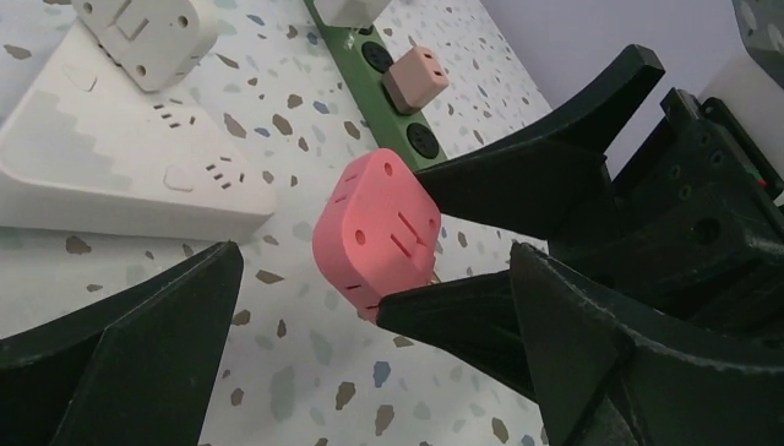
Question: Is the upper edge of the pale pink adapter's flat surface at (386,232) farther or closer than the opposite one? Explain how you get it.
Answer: Normal (right, down, forward): x=0.77, y=-0.25, z=-0.58
Result: farther

